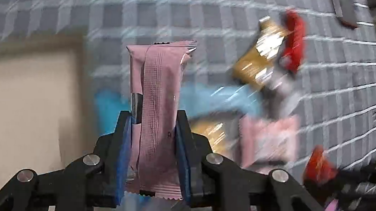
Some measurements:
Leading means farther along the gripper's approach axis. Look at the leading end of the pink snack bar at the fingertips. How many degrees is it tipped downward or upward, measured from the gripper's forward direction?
up by 65 deg

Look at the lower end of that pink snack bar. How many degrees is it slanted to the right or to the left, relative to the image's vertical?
left by 1 deg

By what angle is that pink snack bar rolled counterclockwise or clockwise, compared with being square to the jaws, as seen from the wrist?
CW by 1 deg

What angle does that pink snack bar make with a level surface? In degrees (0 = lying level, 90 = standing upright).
4 deg

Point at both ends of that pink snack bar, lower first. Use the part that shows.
(153, 198) and (155, 39)

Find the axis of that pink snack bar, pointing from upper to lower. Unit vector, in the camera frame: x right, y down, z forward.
x=0.00, y=1.00, z=0.02

